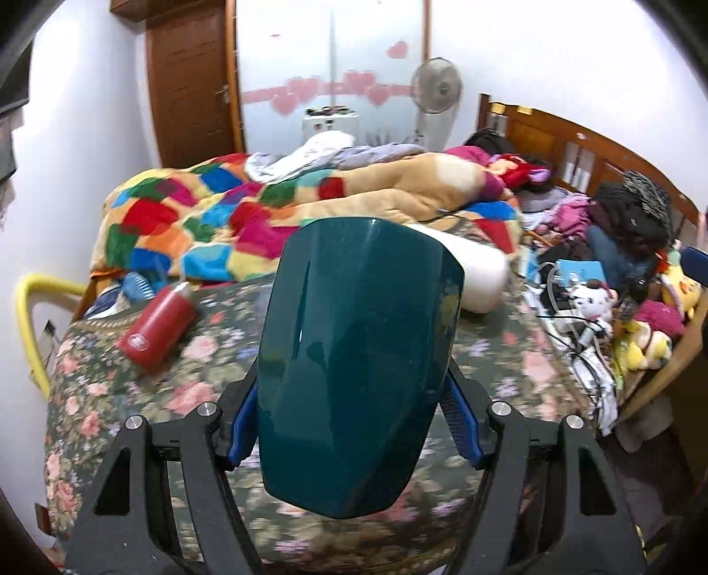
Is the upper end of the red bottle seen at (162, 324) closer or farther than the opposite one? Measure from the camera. farther
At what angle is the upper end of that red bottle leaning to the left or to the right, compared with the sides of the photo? right by 37 degrees
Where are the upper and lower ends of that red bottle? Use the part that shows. (191, 287) and (134, 363)
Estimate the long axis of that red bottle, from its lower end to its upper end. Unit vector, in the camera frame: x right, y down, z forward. (0.26, -0.67, 0.69)
